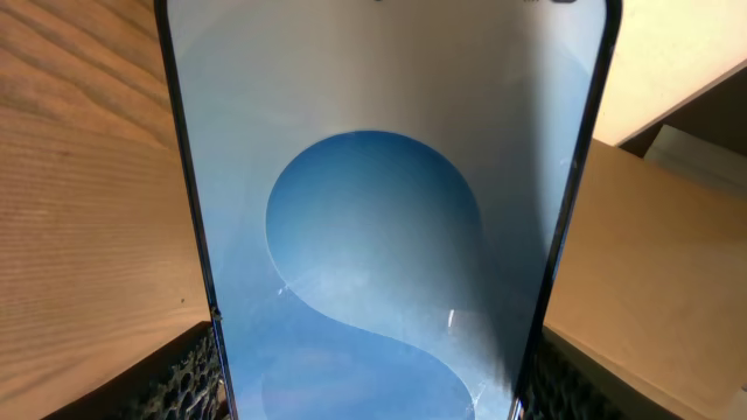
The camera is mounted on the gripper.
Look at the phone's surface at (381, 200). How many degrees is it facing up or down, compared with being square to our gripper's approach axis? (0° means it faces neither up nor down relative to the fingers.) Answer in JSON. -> {"direction": "up", "degrees": 6}
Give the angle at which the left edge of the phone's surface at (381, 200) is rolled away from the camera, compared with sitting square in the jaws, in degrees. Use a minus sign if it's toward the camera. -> 3
